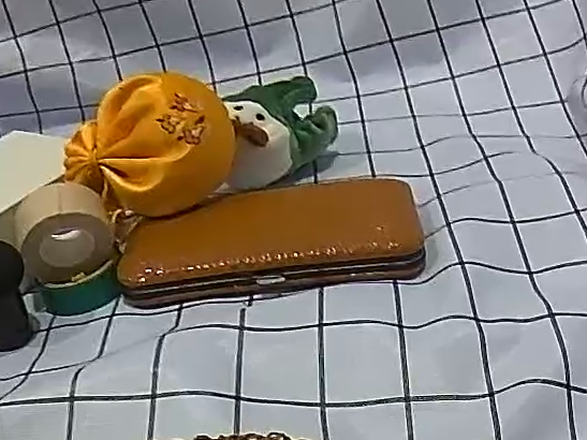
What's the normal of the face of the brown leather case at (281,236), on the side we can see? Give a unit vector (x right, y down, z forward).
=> (-0.12, -0.84, -0.54)
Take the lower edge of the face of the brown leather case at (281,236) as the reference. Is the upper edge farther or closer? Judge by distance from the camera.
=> farther
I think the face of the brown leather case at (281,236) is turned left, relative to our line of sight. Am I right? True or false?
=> true
